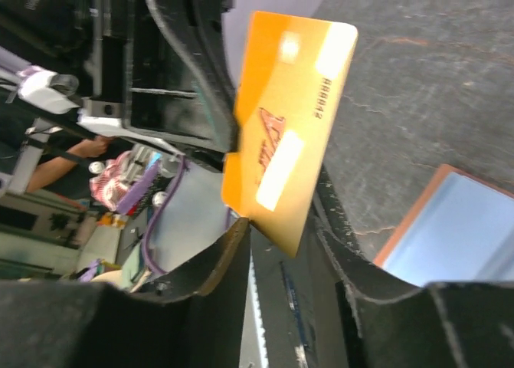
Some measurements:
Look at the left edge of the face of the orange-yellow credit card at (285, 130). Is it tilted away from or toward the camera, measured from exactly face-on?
away

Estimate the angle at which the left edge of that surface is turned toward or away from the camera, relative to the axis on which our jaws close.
away by 46°

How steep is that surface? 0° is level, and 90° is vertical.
27°

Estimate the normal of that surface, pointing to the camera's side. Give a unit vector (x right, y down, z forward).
[-0.77, 0.07, -0.64]

